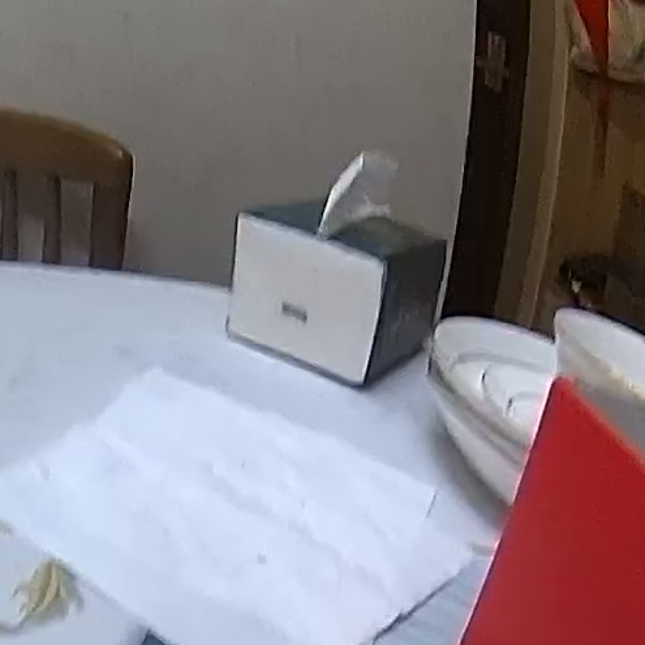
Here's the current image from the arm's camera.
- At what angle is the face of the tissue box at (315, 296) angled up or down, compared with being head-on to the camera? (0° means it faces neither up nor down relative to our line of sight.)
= 10° down
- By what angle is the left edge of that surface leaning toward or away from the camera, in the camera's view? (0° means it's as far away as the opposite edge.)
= 20° away from the camera
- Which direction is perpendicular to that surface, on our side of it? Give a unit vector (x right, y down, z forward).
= x=-0.34, y=0.18, z=-0.92
